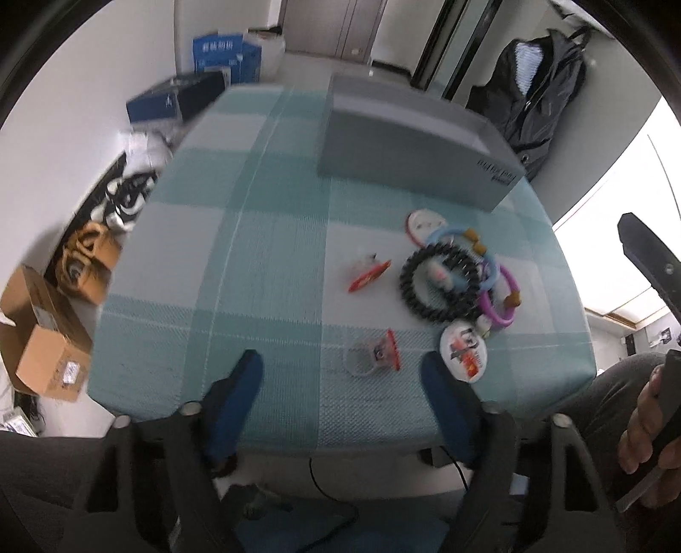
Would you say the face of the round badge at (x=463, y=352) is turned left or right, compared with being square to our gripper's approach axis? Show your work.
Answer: Normal (right, down, forward): x=0.29, y=-0.48, z=-0.83
Fingers: x=-0.01, y=-0.21, z=0.98
Result: right
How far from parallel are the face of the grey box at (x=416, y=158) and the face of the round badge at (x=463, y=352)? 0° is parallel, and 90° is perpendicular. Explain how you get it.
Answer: Normal (right, down, forward): x=0.01, y=0.88, z=-0.47
Other normal: x=0.29, y=-0.48, z=-0.83
Result: 88 deg
